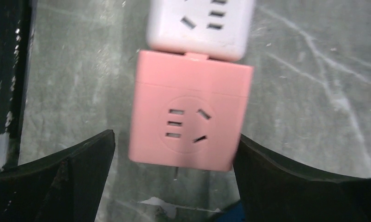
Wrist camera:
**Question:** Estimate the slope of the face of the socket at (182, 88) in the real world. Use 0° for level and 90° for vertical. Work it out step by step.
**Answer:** Normal (right, down, forward): (0.08, 0.20, -0.98)
Up: (0.10, 0.09, -0.99)
Result: 7°

